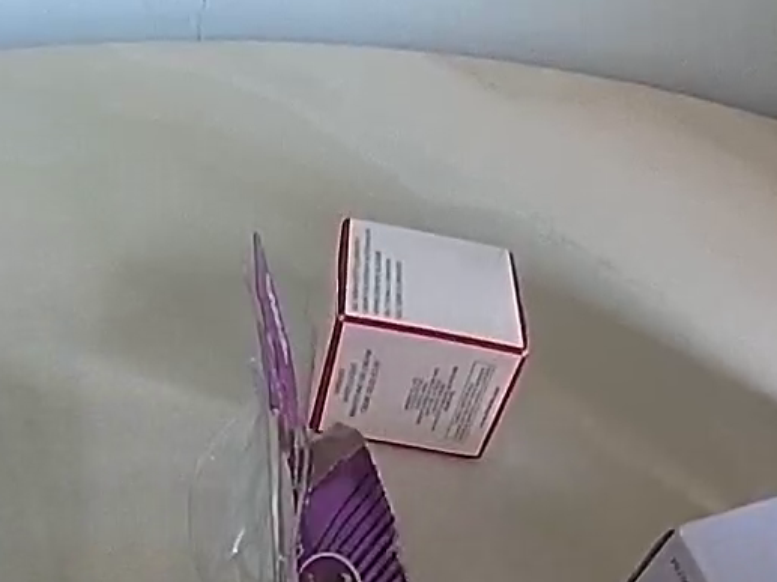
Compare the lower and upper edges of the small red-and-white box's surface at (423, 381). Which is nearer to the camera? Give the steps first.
Normal (right, down, forward): [-0.01, 0.59, -0.81]
Result: upper
